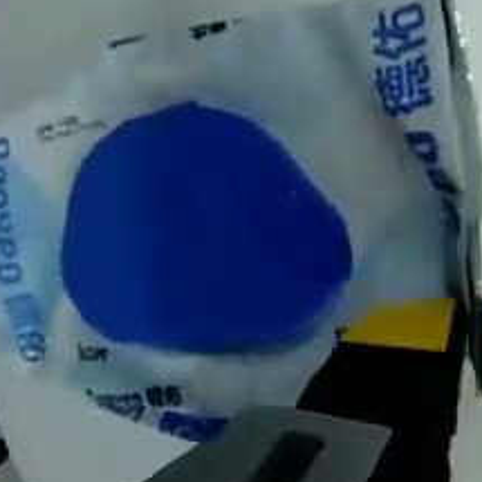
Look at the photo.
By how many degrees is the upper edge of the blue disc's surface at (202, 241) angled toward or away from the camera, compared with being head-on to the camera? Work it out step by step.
Normal (right, down, forward): (-0.42, 0.04, -0.91)
Result: 3 degrees toward
